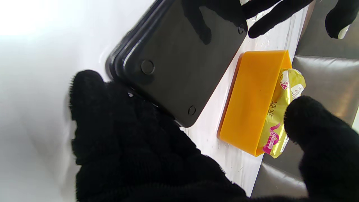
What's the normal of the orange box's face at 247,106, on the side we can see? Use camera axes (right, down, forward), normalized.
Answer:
(-0.65, -0.17, -0.74)
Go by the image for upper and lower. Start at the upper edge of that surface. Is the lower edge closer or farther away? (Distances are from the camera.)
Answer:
closer
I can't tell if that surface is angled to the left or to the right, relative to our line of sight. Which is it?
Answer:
left
